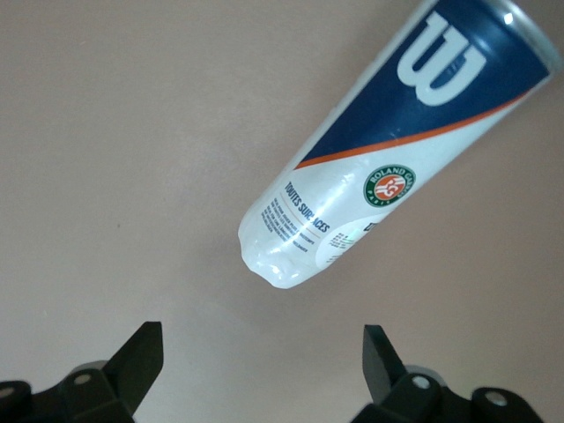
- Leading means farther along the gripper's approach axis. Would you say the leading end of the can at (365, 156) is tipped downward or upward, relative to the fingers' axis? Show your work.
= Ends: lower (252, 271); upper (514, 4)
Axis, upper to lower (right, down, forward): x=-0.57, y=0.63, z=0.52
Fingers: x=0.01, y=-0.08, z=1.00
Result: Down
